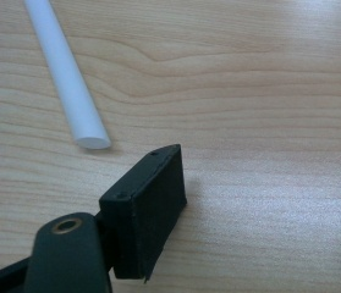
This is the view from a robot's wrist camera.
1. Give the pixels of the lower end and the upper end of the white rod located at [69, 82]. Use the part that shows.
[96, 150] and [35, 0]
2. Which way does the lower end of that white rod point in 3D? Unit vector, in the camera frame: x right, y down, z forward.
x=0.39, y=0.73, z=-0.56
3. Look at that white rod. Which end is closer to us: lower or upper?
The lower end
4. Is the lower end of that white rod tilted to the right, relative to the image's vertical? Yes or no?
Yes
